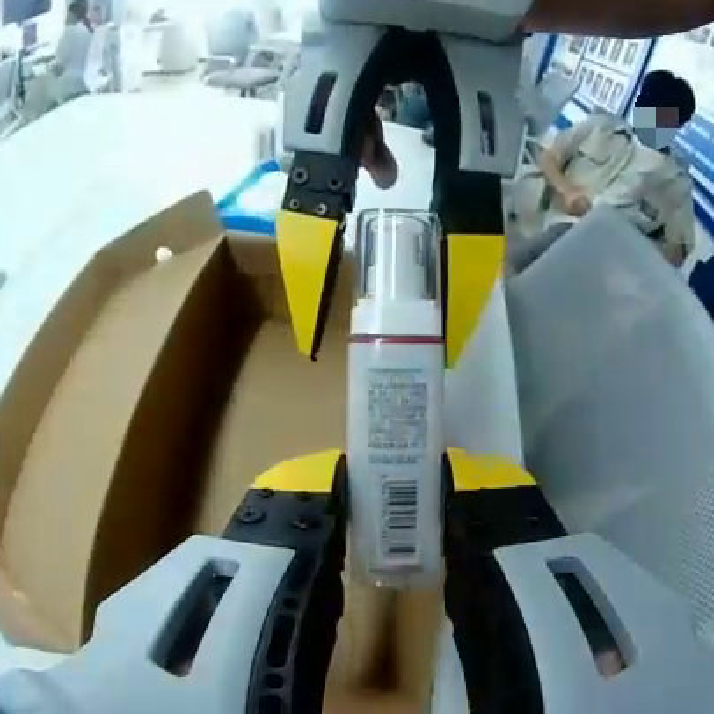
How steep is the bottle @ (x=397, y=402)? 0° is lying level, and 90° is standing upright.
30 degrees

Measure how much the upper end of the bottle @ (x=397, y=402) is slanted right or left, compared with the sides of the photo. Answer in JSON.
{"direction": "right", "degrees": 2}

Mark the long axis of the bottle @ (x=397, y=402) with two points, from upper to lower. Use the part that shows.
(x=401, y=211) and (x=391, y=589)

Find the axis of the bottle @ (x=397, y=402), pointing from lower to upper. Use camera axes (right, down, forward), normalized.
x=0.05, y=-0.99, z=0.11

